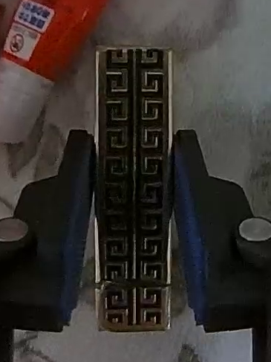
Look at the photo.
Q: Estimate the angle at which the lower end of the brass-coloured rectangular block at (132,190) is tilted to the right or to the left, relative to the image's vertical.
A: 2 deg to the right
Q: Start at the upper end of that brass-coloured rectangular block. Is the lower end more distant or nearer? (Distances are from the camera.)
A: more distant
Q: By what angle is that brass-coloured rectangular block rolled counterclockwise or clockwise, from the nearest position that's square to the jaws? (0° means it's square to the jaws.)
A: 2 deg counterclockwise
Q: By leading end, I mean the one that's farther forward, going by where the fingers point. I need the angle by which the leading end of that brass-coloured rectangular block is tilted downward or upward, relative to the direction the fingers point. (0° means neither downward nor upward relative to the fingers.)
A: 62 deg upward
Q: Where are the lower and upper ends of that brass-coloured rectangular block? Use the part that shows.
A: (137,331) and (127,47)
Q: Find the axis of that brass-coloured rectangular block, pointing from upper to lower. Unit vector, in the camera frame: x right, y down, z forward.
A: x=0.03, y=0.99, z=0.12
